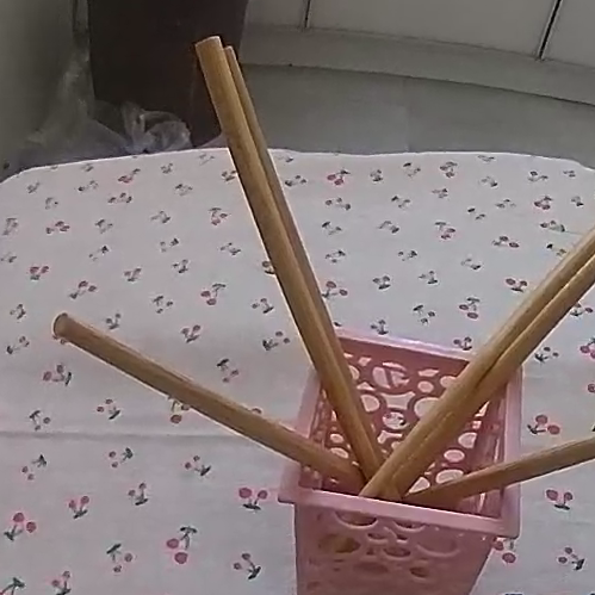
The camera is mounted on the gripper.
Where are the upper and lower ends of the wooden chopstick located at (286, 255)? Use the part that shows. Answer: (209, 37) and (377, 472)
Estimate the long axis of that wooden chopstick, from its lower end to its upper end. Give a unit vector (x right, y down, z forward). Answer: [-0.38, -0.89, -0.26]
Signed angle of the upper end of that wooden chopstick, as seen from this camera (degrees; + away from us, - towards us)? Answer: -13
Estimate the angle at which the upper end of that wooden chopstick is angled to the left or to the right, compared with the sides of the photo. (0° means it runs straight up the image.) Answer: 21° left
